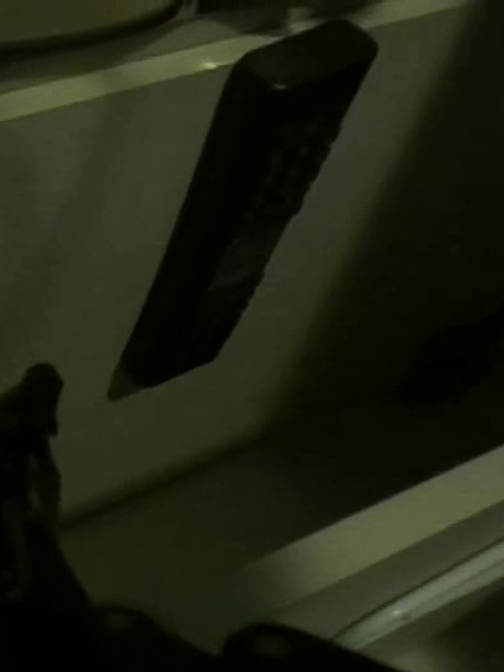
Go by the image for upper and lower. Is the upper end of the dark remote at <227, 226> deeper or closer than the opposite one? Closer.
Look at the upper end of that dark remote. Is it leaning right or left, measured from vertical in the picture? Right.
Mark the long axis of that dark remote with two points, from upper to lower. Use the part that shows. <322, 14> and <145, 409>
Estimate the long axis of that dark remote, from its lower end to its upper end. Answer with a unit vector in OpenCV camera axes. x=0.30, y=-0.60, z=-0.74
